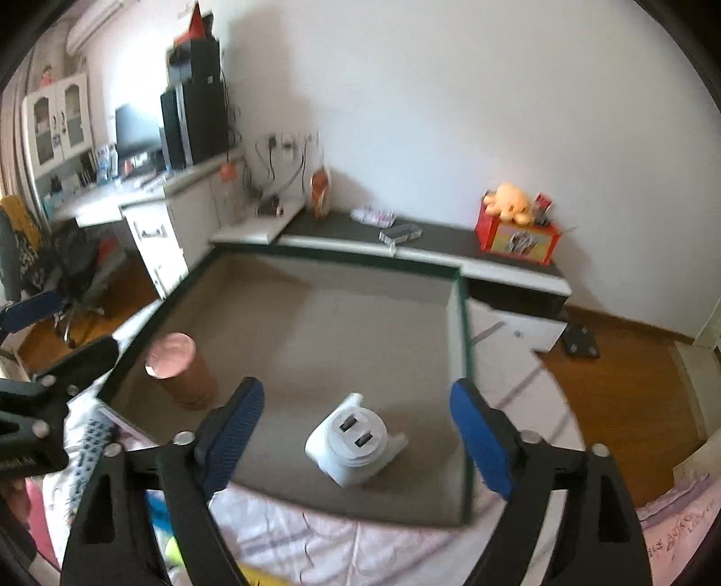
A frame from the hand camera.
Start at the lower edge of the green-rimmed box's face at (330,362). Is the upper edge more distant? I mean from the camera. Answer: yes
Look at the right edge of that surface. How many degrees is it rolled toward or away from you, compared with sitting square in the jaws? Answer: 1 degree away from me
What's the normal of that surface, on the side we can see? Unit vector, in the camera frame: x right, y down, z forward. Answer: [0.03, -0.77, -0.64]
